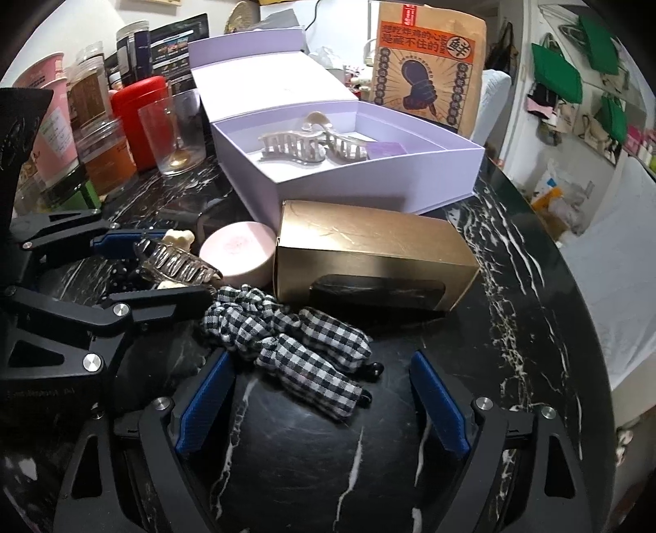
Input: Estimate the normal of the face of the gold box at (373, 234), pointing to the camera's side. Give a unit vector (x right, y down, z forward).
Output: x=0.14, y=-0.72, z=-0.68
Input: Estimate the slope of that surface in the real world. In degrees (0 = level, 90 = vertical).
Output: 8°.
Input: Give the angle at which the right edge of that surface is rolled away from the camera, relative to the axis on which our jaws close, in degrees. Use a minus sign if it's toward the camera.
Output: 7
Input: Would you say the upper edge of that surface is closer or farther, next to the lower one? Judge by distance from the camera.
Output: Farther.
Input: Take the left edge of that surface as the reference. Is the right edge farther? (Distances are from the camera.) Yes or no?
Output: Yes.
